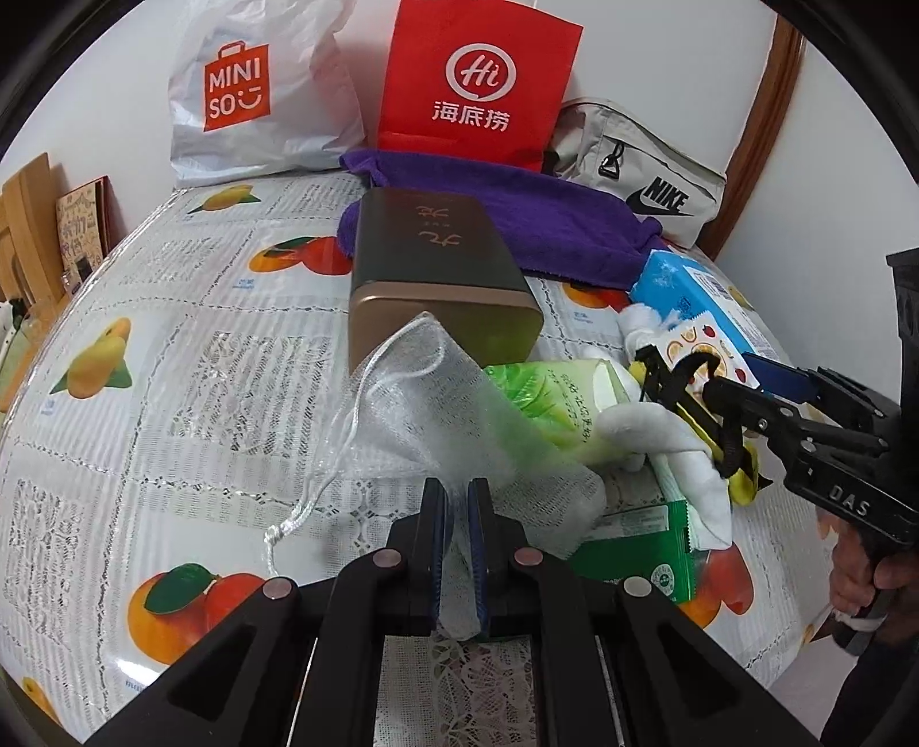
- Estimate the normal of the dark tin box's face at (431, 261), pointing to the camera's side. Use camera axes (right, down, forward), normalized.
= (0.20, -0.64, -0.74)
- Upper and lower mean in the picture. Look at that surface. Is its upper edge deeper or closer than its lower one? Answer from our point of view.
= deeper
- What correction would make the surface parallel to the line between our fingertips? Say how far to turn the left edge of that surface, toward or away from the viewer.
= turn it 10° away from the viewer
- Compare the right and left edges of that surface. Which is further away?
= right
